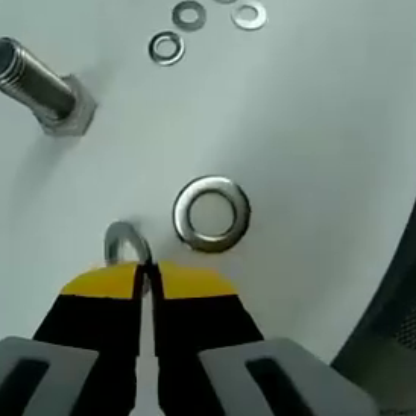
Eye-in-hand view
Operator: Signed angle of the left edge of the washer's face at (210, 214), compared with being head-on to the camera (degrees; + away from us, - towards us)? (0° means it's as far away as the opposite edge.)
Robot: -1
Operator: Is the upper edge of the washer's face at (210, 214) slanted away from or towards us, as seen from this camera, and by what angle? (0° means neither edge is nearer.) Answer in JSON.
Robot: {"direction": "towards", "degrees": 3}
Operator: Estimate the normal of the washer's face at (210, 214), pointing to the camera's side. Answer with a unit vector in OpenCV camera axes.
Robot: x=0.01, y=0.03, z=-1.00
